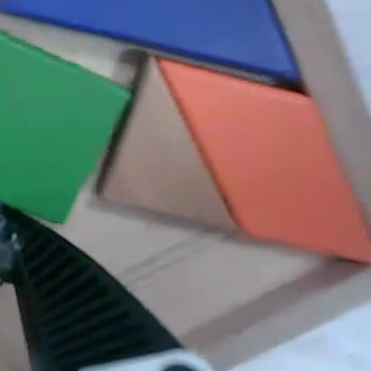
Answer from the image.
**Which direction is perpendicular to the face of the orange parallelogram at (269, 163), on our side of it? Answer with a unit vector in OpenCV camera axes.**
[0.31, 0.39, -0.87]

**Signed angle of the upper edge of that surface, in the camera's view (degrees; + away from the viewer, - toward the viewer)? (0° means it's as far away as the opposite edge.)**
-23

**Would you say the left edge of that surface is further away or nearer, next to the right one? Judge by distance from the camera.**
Nearer

